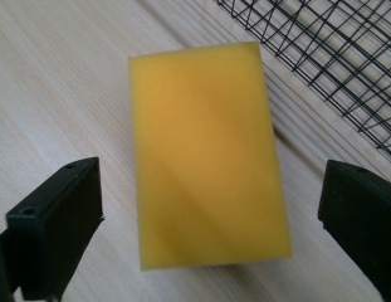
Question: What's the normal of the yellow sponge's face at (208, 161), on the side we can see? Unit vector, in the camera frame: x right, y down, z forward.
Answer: [-0.03, -0.19, -0.98]

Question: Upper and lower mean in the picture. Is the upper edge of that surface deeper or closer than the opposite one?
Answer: deeper

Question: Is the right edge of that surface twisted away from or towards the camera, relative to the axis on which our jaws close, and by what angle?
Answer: towards by 5°

